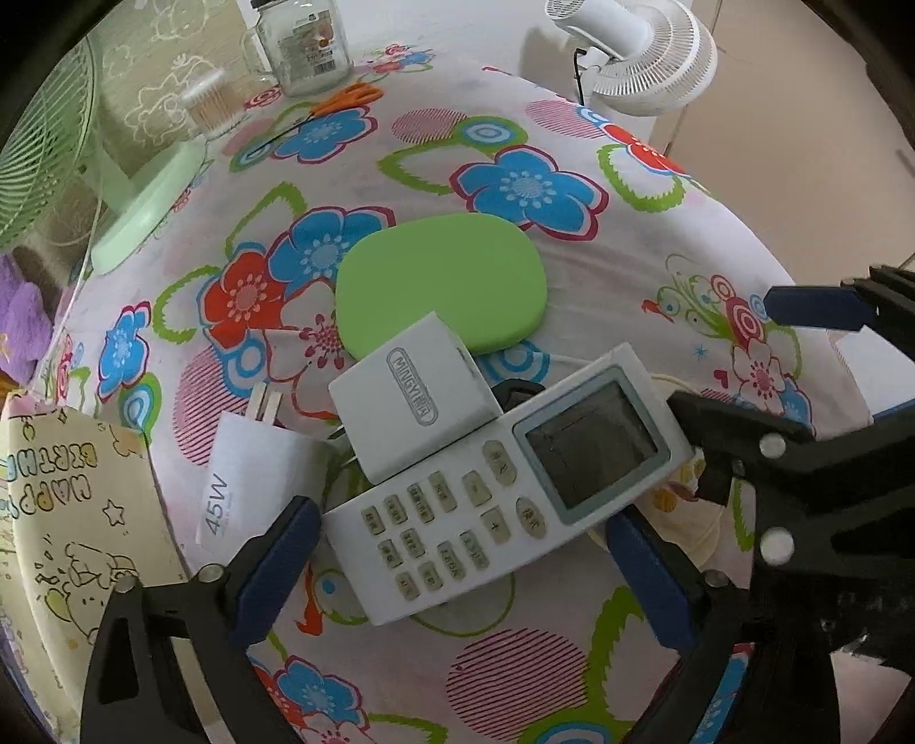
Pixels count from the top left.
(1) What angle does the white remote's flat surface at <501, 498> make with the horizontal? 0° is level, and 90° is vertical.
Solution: 7°
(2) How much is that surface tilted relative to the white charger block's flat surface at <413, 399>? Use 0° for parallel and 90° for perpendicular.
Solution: 1°
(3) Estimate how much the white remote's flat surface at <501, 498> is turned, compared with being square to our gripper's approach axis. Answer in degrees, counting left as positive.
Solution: 11
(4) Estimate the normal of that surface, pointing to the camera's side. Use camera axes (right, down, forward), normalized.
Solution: x=-0.17, y=-0.27, z=-0.95
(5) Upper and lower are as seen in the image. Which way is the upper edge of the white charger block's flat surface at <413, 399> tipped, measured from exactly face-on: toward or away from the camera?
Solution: away from the camera
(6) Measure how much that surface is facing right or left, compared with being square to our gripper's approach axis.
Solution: left by 12°
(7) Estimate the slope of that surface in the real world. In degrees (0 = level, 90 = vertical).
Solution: 8°
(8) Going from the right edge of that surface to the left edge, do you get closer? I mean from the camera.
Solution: no
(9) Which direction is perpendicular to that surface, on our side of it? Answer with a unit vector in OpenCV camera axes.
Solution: x=-0.18, y=-0.27, z=-0.94
